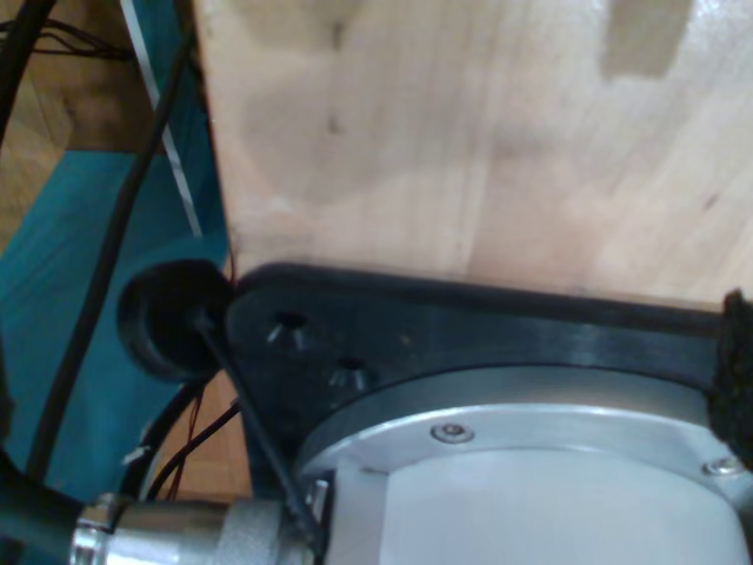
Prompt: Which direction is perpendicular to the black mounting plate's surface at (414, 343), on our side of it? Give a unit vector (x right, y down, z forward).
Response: x=-0.11, y=0.73, z=-0.68

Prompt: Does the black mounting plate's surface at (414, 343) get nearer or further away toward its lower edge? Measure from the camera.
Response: further away

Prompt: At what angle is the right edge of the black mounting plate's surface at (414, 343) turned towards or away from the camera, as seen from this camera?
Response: towards by 7°

